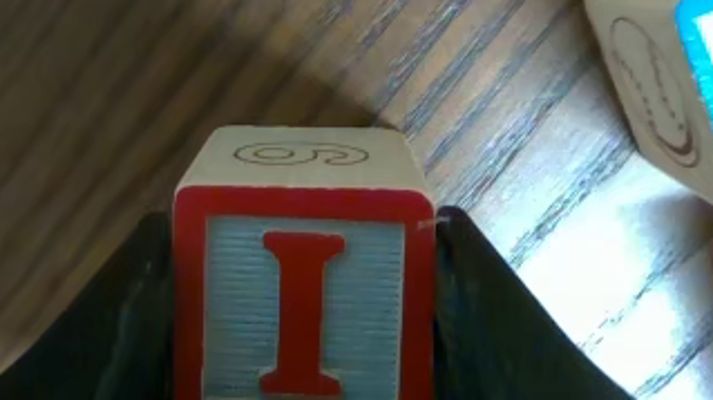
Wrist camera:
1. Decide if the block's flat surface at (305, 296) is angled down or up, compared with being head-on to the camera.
down
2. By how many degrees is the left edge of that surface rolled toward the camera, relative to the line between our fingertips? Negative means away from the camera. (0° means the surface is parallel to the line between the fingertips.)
-3
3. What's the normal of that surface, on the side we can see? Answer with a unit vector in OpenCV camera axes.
x=0.05, y=0.30, z=-0.95
